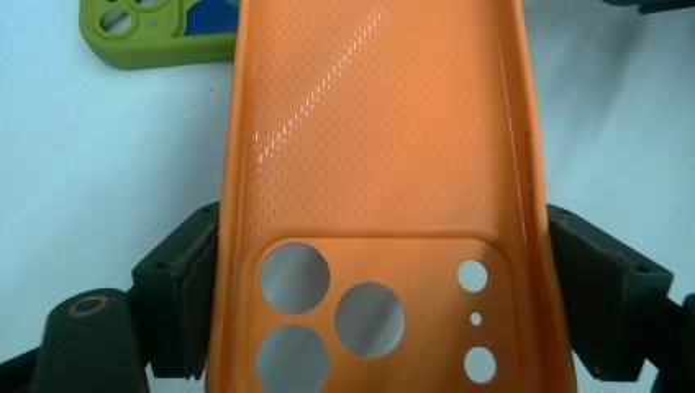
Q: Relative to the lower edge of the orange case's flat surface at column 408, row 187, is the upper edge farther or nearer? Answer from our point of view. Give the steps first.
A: Normal (right, down, forward): x=0.02, y=-0.21, z=-0.98
Result: farther
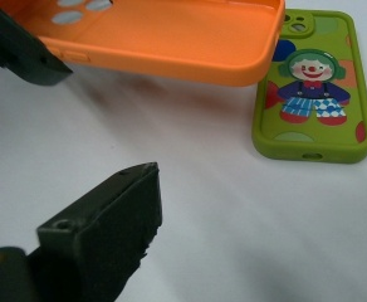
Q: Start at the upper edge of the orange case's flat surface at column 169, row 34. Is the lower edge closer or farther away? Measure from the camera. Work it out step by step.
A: Normal (right, down, forward): x=-0.25, y=-0.57, z=-0.78
Result: closer
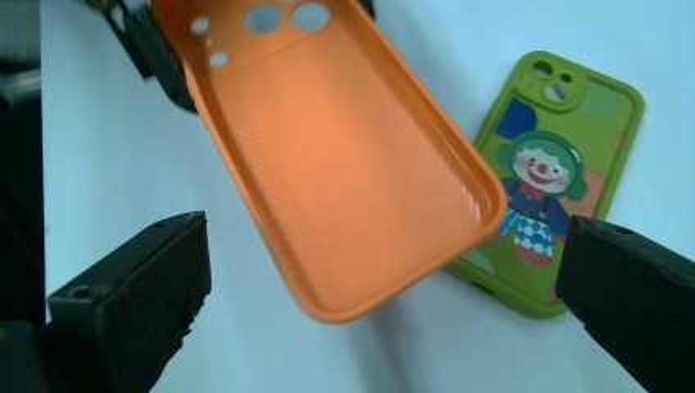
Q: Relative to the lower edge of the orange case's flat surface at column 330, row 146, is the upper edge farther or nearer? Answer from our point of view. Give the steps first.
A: Normal (right, down, forward): x=-0.02, y=-0.38, z=-0.92
Result: farther
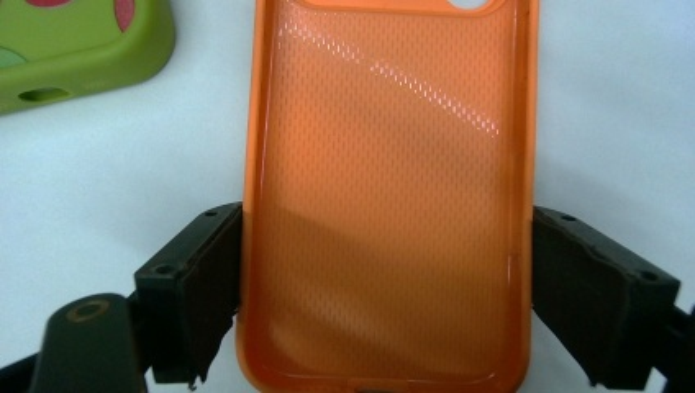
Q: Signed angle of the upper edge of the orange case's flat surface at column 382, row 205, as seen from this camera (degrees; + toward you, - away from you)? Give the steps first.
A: Normal (right, down, forward): x=-0.02, y=-0.07, z=-1.00
Result: -3
